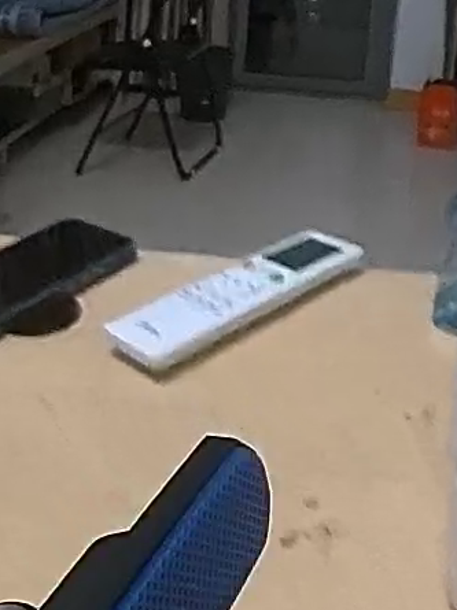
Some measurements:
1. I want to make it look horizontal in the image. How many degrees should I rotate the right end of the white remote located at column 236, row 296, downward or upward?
Turn it down by 28°
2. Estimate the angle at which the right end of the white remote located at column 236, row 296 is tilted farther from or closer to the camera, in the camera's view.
Farther by 41°
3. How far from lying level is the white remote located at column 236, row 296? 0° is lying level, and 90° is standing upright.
0°
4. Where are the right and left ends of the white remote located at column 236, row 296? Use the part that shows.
column 355, row 234 and column 120, row 360
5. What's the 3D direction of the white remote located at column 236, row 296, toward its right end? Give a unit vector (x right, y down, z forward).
[0.69, -0.36, 0.63]
